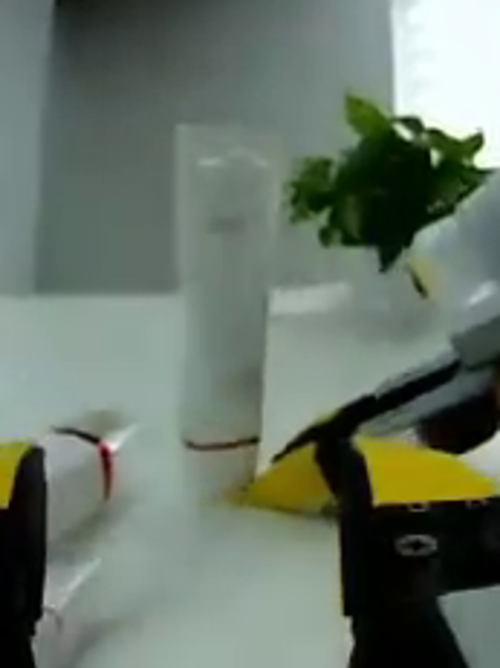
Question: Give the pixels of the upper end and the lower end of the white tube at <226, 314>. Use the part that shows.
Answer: <230, 128> and <219, 499>

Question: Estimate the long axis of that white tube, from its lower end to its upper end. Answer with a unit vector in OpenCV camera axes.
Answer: (0.03, -0.98, -0.21)

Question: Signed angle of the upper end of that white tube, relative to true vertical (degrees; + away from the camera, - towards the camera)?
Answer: -3

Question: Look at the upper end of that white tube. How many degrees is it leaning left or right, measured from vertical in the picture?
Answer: 2° right

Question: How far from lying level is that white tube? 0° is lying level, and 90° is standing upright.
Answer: 87°

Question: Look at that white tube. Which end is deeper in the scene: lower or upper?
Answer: Lower

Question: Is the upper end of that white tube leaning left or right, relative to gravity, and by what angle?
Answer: 1° left

